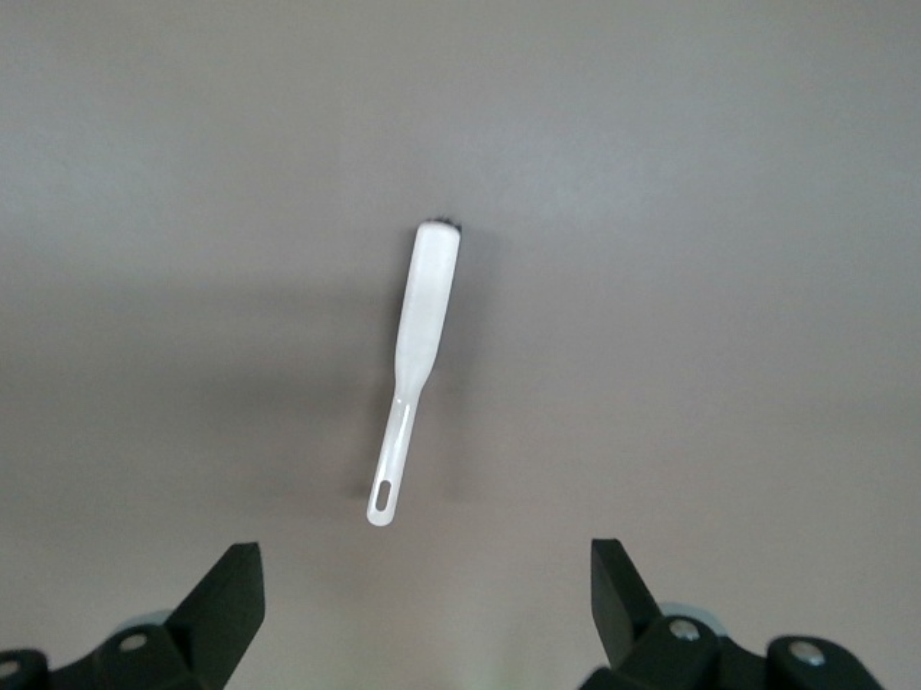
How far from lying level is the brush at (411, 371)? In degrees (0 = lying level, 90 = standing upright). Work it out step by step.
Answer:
Ends: lower (378, 526); upper (442, 221)
Axis, upper to lower (right, down, forward): [-0.22, 0.95, 0.22]
Up: [-0.02, 0.21, -0.98]
Result: 1°
